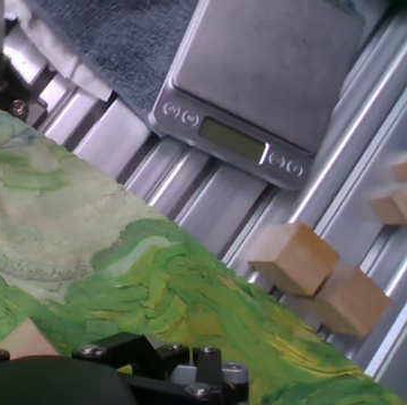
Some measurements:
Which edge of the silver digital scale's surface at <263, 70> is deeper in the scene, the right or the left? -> Right.
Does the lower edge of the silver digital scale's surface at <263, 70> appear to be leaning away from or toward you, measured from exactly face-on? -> Toward.
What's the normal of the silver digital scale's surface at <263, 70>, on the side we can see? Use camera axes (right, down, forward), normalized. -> x=0.40, y=-0.09, z=-0.91
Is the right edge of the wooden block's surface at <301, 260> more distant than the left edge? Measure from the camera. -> Yes.
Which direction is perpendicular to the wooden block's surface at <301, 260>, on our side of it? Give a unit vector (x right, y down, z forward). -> x=0.37, y=-0.10, z=-0.92
